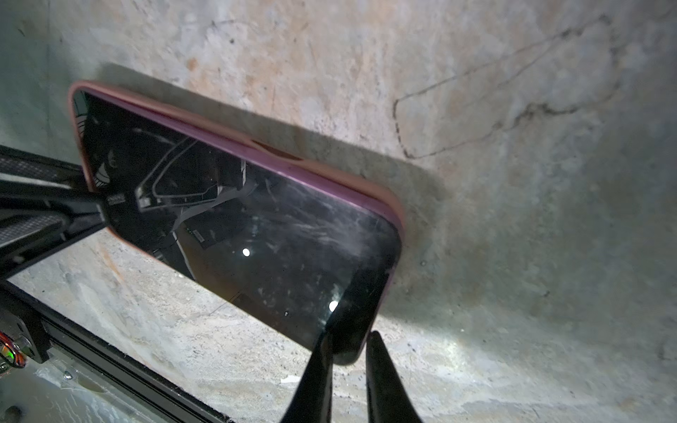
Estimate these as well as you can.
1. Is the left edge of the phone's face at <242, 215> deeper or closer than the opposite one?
Deeper.
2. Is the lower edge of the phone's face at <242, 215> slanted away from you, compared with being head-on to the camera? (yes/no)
Yes.
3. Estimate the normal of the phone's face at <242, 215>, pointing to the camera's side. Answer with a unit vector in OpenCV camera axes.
x=-0.37, y=0.35, z=-0.86
